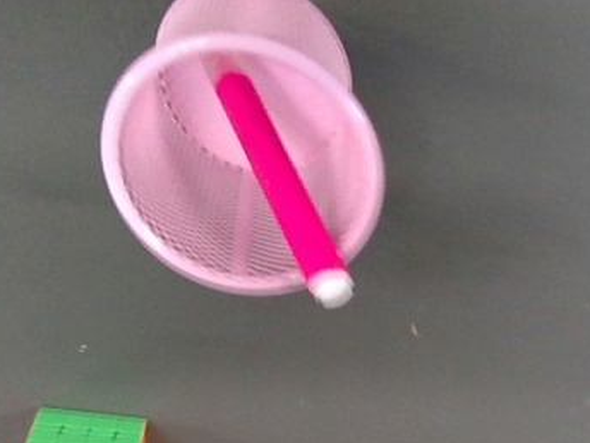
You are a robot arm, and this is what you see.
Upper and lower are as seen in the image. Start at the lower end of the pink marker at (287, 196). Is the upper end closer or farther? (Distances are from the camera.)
farther
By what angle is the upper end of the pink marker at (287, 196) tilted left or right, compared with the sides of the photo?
left by 27°
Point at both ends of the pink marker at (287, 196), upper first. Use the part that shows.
(224, 73) and (342, 304)
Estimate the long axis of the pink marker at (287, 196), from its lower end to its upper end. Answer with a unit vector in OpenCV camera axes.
x=-0.38, y=-0.77, z=0.52
